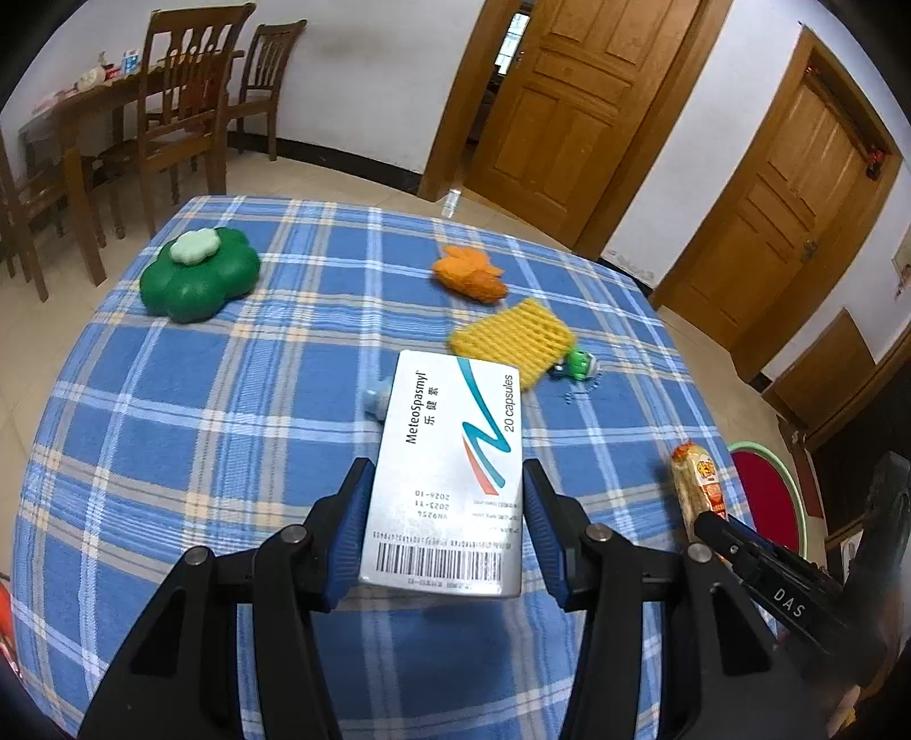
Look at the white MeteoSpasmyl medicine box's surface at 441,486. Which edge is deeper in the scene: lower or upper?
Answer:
The upper edge.
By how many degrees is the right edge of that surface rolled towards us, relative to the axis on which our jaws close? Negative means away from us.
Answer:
-7
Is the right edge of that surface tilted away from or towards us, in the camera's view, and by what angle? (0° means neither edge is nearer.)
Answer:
Away from us by 6 degrees.
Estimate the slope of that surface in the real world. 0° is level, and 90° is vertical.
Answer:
10 degrees.
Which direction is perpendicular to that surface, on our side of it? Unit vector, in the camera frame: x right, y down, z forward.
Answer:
x=0.14, y=-0.60, z=-0.79
